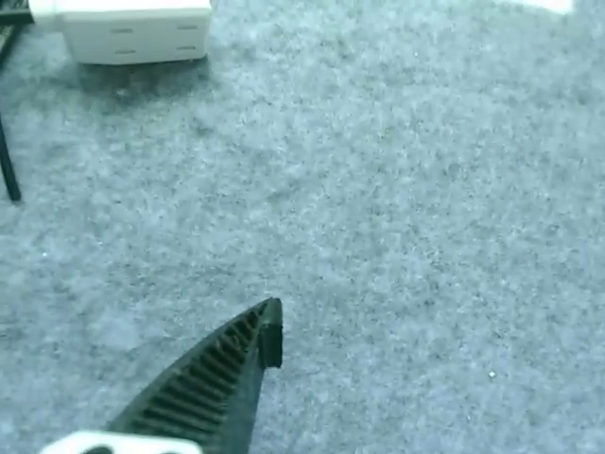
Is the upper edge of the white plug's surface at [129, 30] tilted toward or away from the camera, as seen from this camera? Toward the camera
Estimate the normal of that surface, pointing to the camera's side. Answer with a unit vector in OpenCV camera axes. (0.22, 0.85, -0.47)
